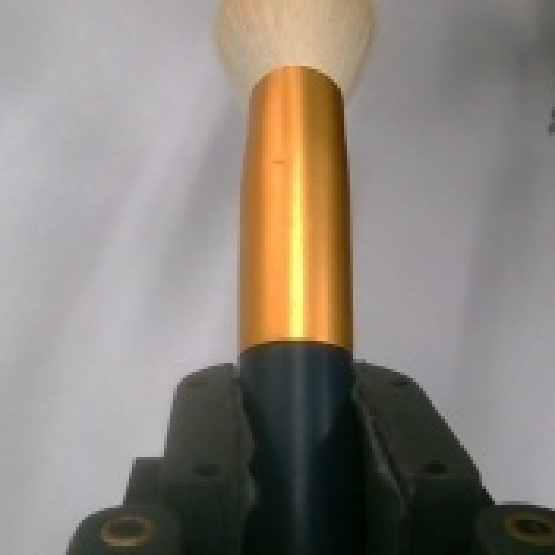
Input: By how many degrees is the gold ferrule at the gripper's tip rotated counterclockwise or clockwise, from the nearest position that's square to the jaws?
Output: CW by 3°.
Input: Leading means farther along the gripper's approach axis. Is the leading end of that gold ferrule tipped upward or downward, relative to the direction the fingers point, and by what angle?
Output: Up by 54°.
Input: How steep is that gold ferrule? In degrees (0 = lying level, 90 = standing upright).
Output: 10°.
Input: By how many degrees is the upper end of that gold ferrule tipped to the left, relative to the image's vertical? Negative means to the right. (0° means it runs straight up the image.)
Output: -1
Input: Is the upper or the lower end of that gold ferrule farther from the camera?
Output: Upper.
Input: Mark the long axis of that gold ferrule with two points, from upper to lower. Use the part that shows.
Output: (297, 67) and (293, 349)
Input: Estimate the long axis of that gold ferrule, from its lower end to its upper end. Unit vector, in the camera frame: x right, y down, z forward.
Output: (0.02, -0.89, 0.45)
